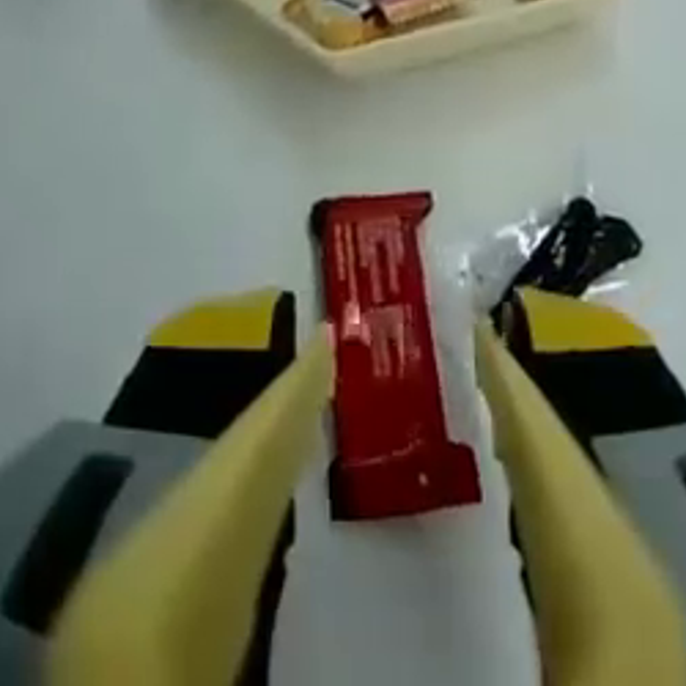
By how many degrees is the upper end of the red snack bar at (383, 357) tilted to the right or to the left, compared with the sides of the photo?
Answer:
8° to the left
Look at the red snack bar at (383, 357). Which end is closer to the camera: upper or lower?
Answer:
the lower end
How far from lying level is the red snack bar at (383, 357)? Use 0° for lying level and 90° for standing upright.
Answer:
1°
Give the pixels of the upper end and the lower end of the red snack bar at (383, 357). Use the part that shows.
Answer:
(362, 195) and (407, 516)
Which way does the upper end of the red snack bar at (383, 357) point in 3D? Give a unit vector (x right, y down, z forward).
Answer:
[-0.09, -0.97, 0.24]
